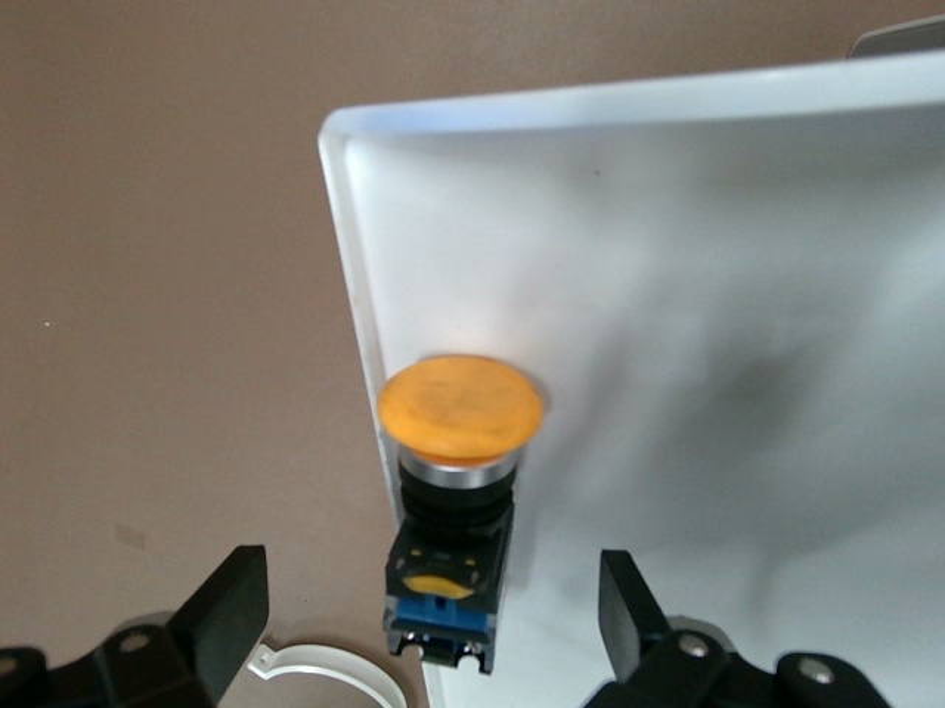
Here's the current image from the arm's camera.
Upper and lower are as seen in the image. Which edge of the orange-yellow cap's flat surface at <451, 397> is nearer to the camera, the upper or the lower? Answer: lower
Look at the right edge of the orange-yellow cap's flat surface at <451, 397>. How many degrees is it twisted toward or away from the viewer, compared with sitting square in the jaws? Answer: 0 degrees
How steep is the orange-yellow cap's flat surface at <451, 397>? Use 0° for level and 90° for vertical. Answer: 68 degrees
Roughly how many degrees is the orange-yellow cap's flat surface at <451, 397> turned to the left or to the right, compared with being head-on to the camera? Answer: left by 2 degrees
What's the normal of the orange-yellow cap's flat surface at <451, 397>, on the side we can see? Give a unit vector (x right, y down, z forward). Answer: x=-0.01, y=-0.67, z=-0.74
